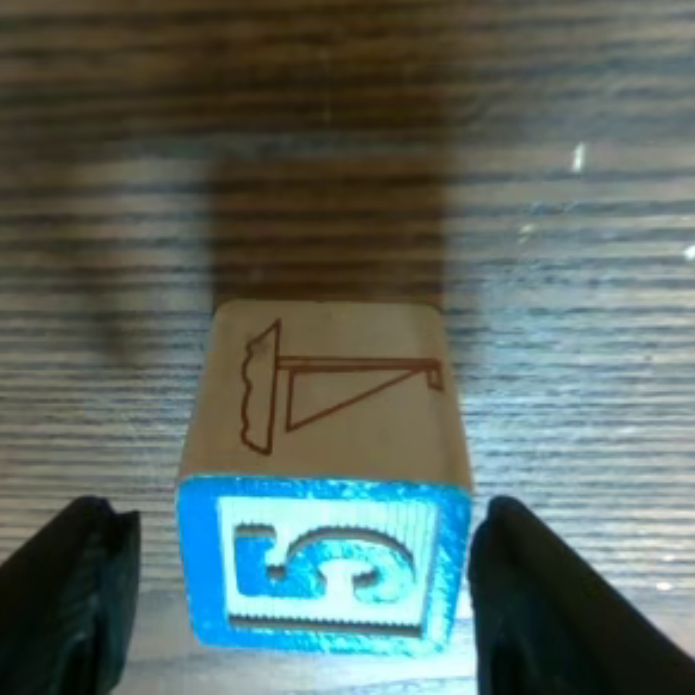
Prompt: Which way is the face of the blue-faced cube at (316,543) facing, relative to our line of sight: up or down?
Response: Down

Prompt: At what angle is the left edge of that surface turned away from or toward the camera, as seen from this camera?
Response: 6 degrees away from the camera

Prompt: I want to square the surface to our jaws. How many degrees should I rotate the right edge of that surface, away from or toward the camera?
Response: Turn it 6 degrees away from the camera

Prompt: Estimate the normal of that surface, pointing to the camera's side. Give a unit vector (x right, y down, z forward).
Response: [-0.03, 0.51, -0.86]

